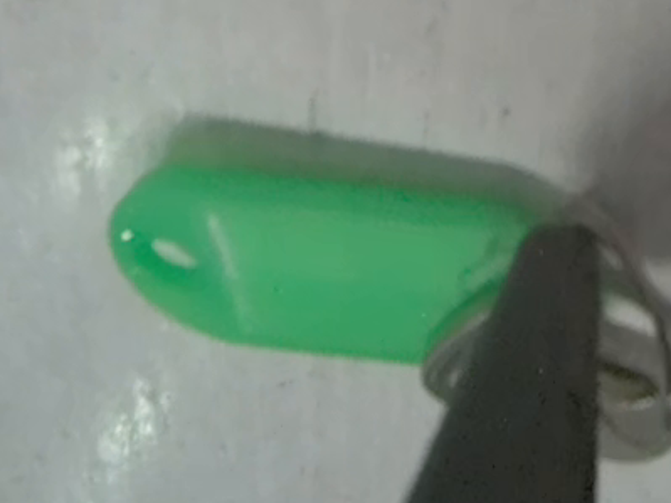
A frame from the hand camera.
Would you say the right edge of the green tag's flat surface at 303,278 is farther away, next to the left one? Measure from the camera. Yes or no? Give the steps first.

Normal (right, down, forward): [-0.36, 0.70, -0.61]
Result: no

